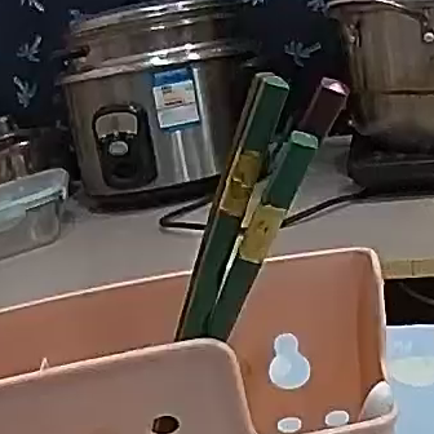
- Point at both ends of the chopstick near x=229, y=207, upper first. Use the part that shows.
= x=276, y=74 and x=188, y=342
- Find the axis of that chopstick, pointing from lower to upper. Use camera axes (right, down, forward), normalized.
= x=0.25, y=-0.88, z=-0.40
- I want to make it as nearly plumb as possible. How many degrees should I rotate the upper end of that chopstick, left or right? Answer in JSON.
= {"turn": "left", "degrees": 24}
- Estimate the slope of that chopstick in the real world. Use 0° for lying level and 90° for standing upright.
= 64°
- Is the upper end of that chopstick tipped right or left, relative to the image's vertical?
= right
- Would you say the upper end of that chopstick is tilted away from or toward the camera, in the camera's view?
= toward
